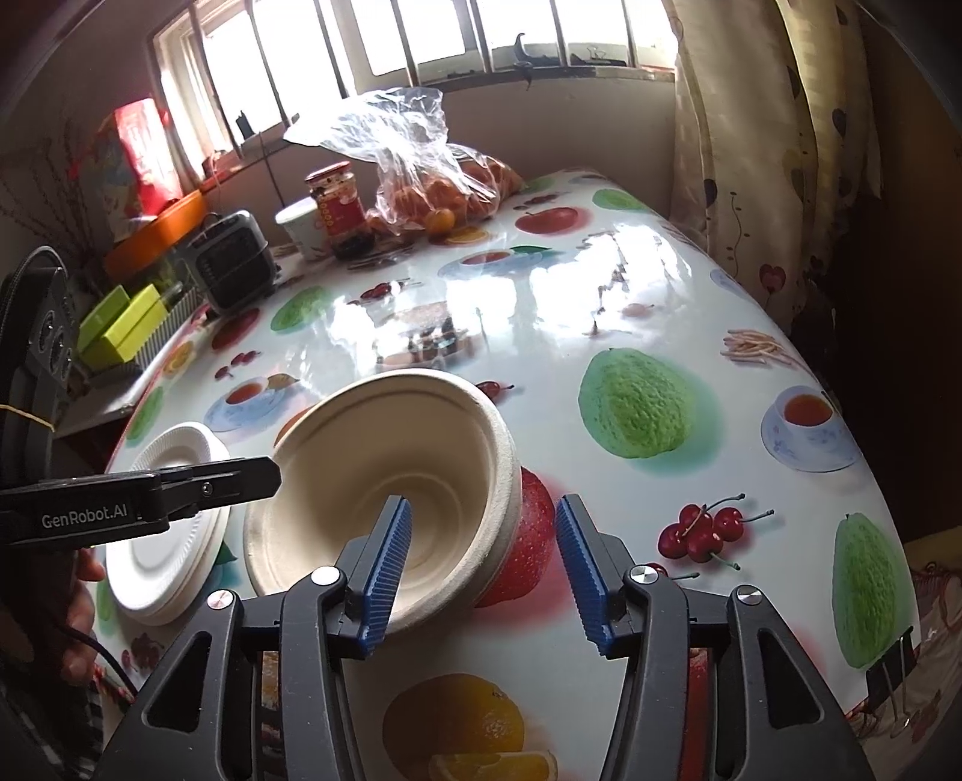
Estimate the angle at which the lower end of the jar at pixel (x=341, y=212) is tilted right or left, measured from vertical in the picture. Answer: 16 degrees right
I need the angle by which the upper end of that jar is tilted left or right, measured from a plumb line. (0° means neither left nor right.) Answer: 5 degrees right
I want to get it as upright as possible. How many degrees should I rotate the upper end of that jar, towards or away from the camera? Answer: 0 degrees
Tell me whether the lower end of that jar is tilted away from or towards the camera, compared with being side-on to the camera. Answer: away
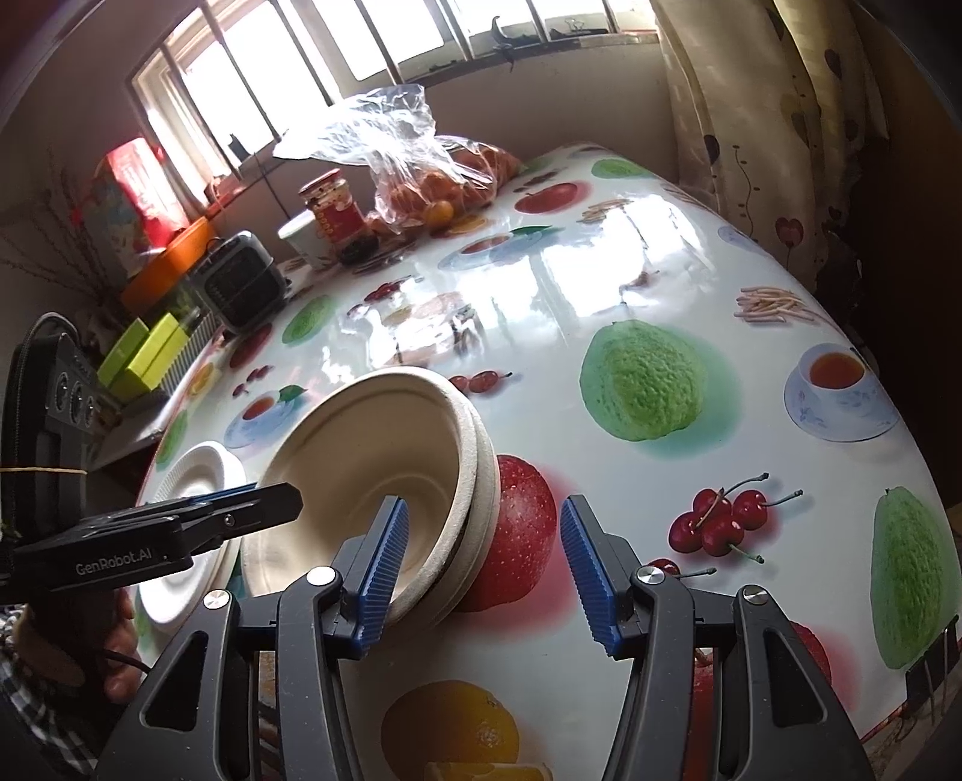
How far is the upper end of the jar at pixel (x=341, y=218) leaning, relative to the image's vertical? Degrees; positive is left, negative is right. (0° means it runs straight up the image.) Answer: 30
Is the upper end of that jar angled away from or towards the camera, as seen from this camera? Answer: towards
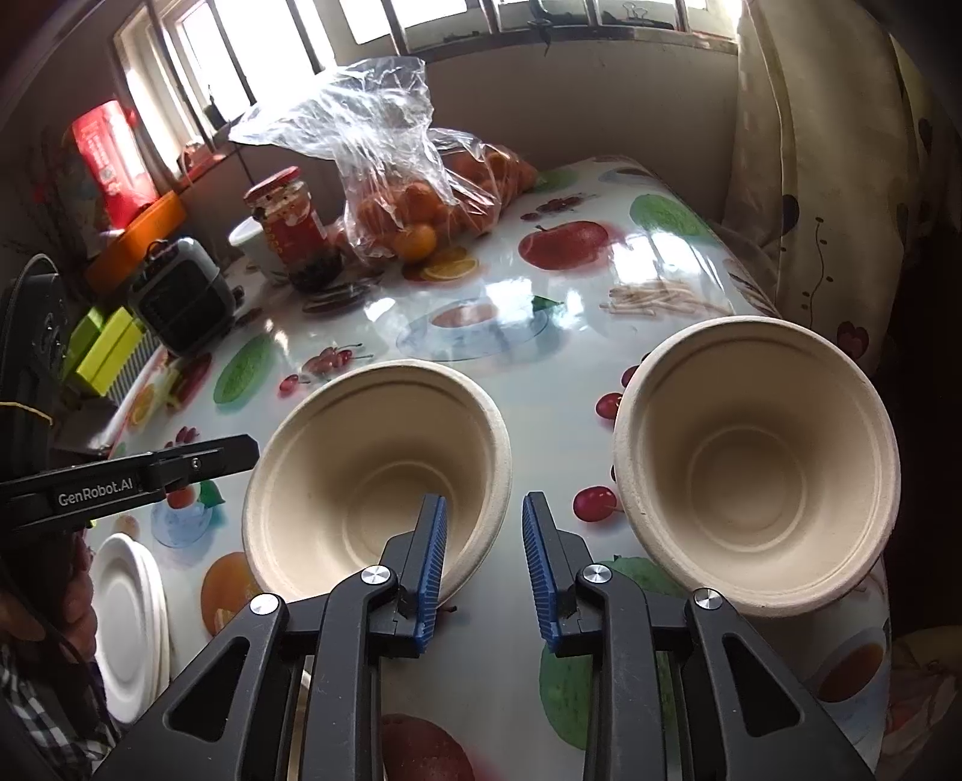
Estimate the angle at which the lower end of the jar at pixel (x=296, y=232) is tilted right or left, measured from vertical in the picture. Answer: 27 degrees right
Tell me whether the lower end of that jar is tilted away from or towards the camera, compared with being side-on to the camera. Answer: away
